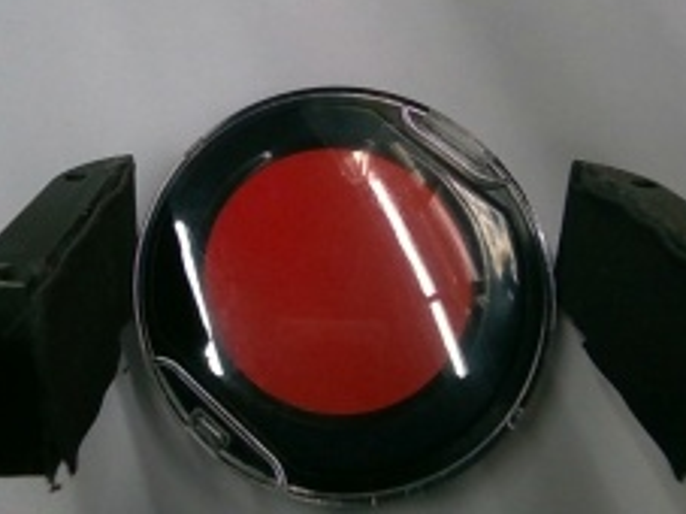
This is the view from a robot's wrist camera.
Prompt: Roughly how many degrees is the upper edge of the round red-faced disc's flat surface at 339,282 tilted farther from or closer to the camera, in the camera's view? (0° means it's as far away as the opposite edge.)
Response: 9° farther.

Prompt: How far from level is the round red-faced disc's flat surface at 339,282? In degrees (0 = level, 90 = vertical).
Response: 2°.

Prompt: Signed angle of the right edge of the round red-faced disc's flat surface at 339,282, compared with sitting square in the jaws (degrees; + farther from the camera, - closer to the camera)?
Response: -1

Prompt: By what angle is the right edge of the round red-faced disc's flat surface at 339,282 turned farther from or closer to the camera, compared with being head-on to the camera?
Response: 5° farther.

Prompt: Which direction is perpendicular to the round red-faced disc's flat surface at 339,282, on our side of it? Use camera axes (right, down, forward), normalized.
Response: [0.09, -0.20, -0.98]

